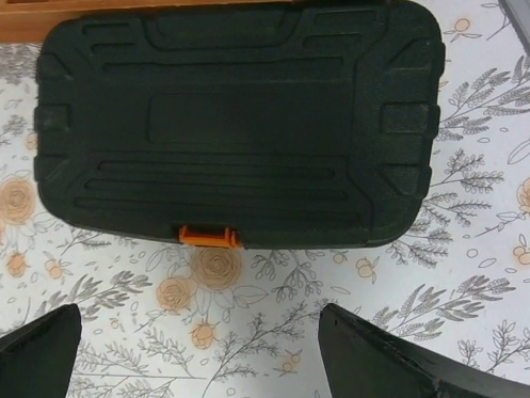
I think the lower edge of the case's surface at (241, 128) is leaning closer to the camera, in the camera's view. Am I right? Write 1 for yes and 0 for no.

1

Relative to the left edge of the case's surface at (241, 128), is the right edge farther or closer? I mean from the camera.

closer

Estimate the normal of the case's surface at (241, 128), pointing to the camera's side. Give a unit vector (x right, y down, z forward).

(-0.08, -0.08, -0.99)

